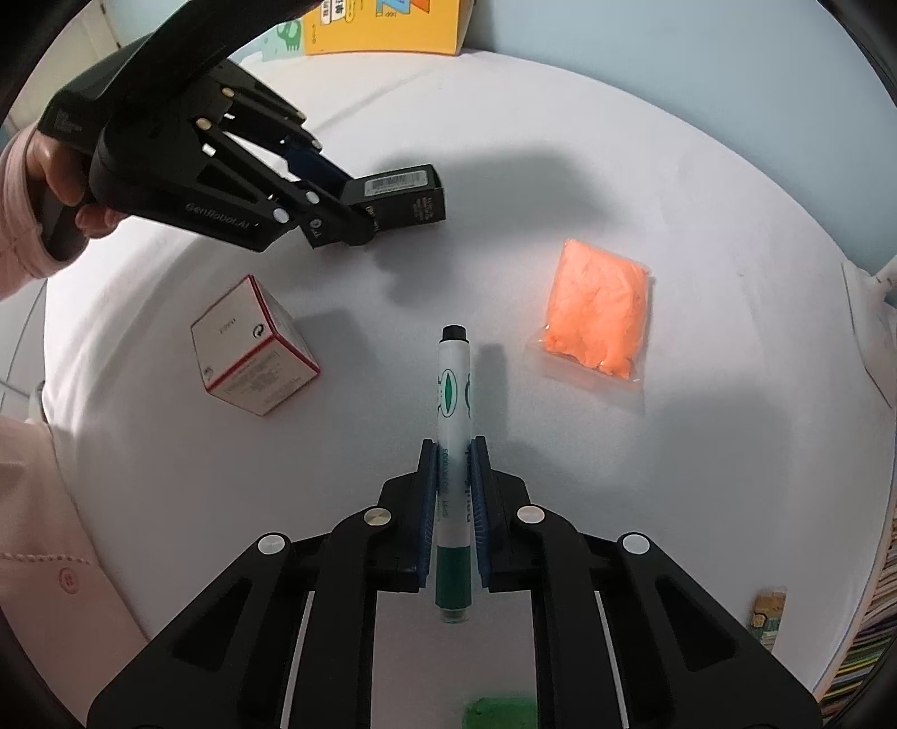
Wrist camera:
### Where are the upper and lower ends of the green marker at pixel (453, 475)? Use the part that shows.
(452, 325) and (454, 622)

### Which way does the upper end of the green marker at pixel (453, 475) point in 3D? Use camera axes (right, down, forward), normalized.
x=0.00, y=-0.96, z=0.28

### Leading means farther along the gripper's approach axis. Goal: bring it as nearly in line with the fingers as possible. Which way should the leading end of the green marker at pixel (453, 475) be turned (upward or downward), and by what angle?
Turn it downward by 59°.

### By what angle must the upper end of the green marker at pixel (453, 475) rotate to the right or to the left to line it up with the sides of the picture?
0°.

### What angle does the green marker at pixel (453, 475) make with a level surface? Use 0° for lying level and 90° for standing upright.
5°.

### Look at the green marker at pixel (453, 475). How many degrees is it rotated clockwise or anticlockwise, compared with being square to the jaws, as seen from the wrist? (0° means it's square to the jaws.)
Anticlockwise by 1°.

